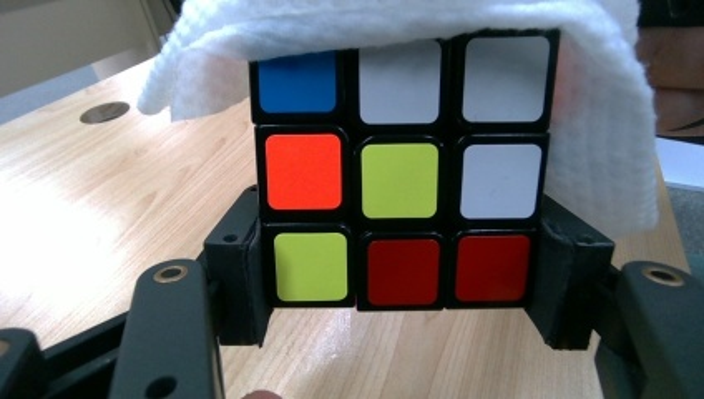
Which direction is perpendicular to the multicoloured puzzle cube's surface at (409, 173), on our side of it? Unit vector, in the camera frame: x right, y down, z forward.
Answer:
[-0.01, 0.23, -0.97]
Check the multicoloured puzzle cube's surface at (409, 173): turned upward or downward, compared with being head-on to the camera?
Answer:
Downward
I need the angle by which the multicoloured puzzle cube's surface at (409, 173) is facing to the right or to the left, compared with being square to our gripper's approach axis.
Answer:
1 degree to the left
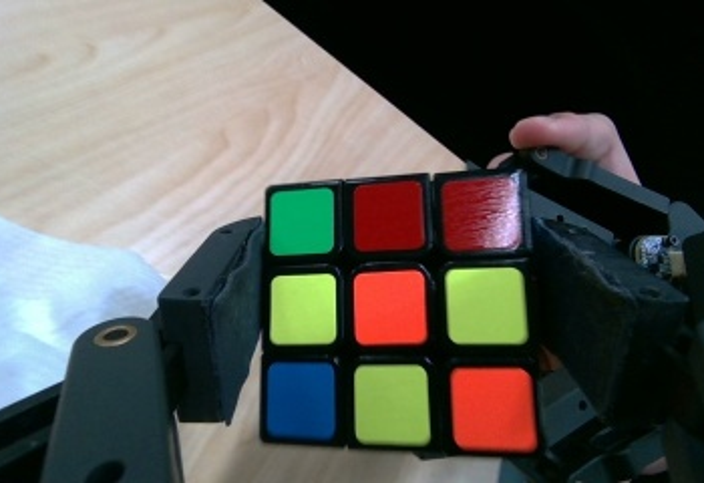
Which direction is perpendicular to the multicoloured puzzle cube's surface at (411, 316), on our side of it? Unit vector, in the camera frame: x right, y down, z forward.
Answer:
[-0.18, -0.23, -0.96]
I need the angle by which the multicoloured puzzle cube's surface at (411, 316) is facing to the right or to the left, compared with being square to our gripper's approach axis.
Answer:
12 degrees to the left
